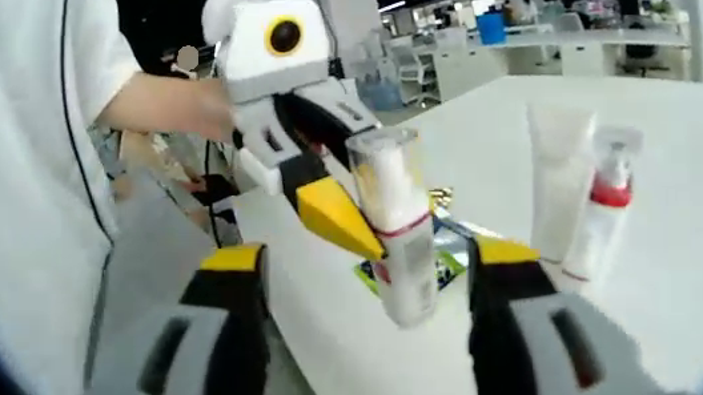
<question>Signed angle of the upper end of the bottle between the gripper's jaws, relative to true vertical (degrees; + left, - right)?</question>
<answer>-2</answer>
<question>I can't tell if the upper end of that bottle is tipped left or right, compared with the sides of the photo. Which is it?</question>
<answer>Left.</answer>
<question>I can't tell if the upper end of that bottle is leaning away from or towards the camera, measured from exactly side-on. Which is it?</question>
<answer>Towards the camera.</answer>
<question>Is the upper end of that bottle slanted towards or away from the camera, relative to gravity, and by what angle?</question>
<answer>6° away from the camera.</answer>
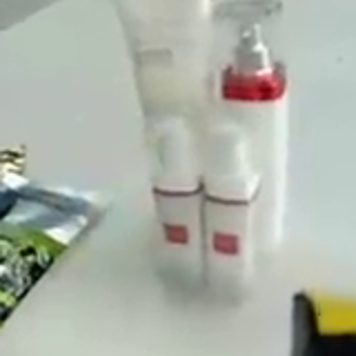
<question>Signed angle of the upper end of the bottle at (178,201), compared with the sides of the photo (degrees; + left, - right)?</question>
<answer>4</answer>
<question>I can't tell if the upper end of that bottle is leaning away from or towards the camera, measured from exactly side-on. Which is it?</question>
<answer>Towards the camera.</answer>
